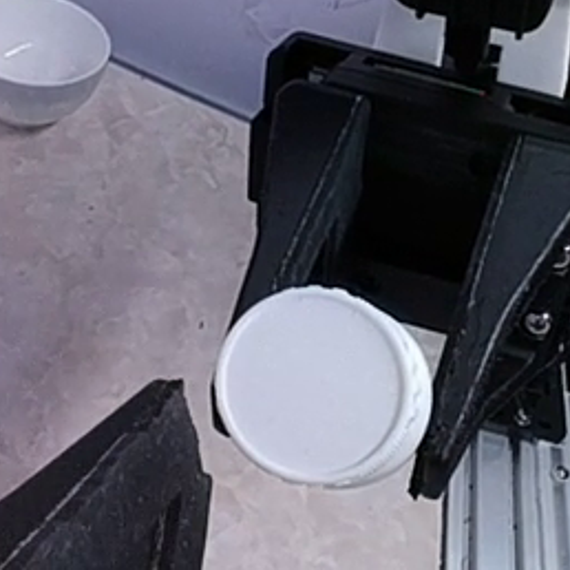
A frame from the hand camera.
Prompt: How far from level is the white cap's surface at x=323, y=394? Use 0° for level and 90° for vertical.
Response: 41 degrees.

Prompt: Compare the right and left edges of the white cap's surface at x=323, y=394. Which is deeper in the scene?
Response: Left.

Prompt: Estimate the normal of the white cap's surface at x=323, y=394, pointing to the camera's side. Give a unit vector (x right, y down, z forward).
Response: [-0.19, -0.17, -0.97]

